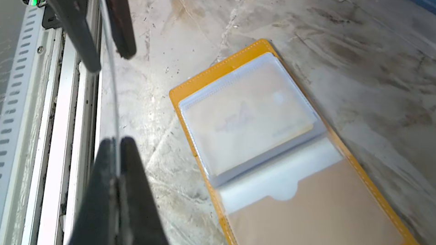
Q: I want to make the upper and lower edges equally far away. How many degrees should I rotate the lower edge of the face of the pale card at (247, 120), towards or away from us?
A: Turn it 14° away from us.
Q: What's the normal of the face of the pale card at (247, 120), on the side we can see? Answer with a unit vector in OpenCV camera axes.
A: [-0.23, -0.24, -0.94]
